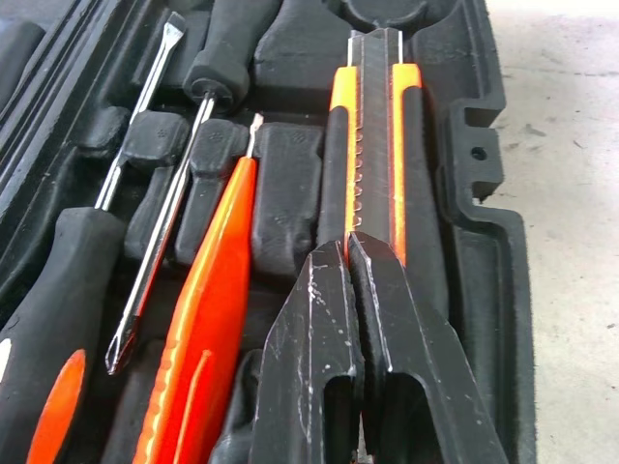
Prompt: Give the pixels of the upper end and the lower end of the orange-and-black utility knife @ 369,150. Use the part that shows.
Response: 382,28 and 358,259

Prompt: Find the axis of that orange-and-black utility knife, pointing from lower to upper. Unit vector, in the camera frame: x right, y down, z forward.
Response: [0.15, -0.90, 0.41]

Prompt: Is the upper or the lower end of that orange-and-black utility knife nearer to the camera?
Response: The lower end.

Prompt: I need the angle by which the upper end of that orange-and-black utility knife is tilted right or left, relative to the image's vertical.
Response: 6 degrees right.

